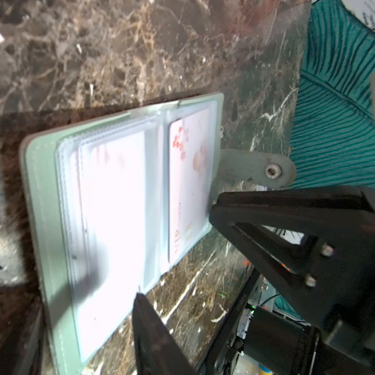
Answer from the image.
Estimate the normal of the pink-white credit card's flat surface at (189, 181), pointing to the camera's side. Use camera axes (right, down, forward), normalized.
x=0.89, y=0.20, z=-0.40
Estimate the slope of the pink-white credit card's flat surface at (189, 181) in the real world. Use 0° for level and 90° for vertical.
0 deg
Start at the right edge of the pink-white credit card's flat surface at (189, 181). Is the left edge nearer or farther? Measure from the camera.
Nearer
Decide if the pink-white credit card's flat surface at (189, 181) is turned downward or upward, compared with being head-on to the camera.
Downward
